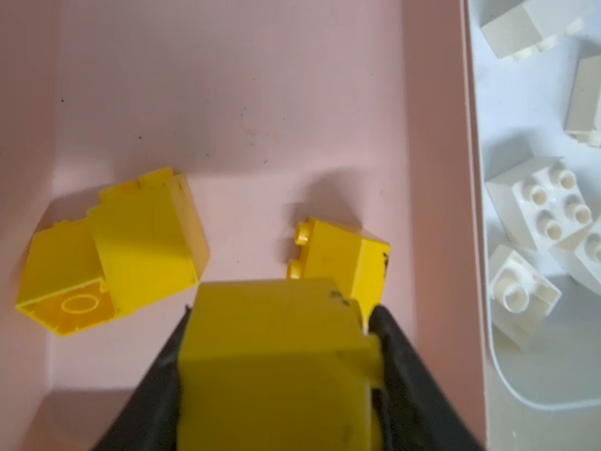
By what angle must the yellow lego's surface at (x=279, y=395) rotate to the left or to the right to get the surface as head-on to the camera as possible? turn it left by 4 degrees
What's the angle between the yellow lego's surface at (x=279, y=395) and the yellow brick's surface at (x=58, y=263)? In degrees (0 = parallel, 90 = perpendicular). 44 degrees
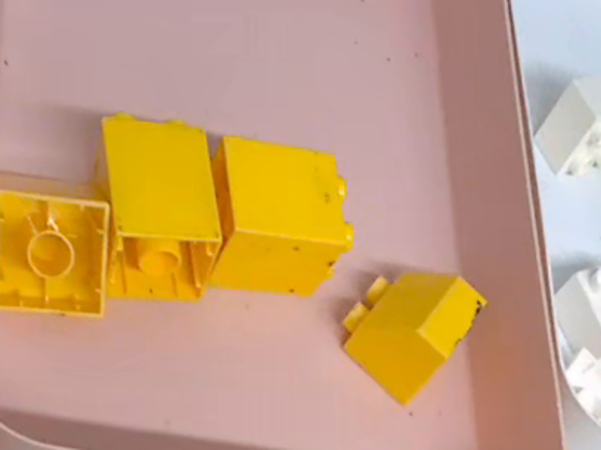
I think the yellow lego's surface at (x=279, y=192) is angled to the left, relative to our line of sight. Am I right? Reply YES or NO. NO
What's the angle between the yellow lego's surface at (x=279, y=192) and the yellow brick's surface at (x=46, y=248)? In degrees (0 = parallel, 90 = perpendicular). 51 degrees
